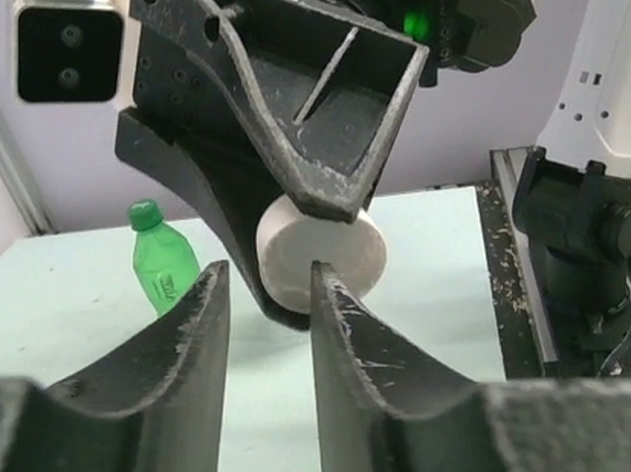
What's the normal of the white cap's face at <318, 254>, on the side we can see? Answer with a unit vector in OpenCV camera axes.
(0.24, 0.49, -0.84)
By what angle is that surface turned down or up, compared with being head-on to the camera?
32° down
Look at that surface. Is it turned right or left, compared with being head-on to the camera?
right
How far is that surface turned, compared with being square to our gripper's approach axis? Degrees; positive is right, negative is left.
12
